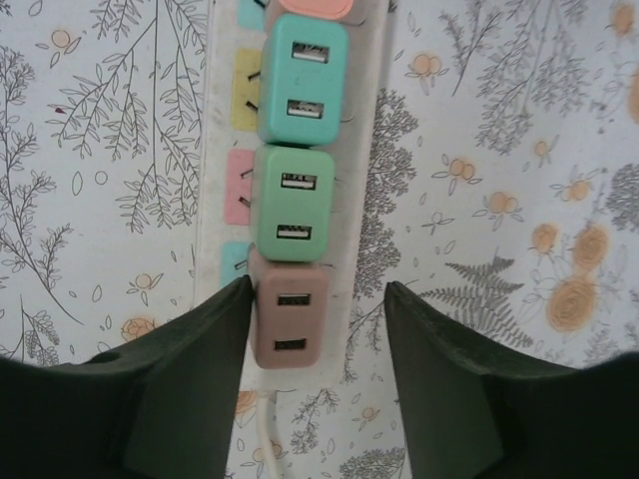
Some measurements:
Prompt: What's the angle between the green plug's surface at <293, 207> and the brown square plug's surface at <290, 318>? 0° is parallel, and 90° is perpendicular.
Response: 3 degrees

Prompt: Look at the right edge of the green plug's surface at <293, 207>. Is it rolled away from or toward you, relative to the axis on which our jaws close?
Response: away from me

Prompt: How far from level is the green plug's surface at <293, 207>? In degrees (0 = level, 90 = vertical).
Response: 4 degrees

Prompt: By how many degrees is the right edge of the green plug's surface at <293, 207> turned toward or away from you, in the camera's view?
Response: 6 degrees away from me

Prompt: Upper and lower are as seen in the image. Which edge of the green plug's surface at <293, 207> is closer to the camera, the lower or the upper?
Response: the upper edge

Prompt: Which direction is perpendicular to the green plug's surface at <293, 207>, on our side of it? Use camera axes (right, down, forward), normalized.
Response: (0.16, 0.25, -0.95)

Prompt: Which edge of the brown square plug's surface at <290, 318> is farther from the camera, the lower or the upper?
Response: the lower edge

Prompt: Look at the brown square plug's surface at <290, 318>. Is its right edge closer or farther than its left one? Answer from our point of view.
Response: farther

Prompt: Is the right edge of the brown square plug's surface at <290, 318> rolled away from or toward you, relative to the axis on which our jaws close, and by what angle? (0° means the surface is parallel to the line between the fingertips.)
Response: 13 degrees away from me

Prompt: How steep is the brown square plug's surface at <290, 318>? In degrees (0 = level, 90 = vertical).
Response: 2 degrees

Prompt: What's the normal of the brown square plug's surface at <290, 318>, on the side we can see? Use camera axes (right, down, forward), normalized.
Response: (0.22, 0.23, -0.95)

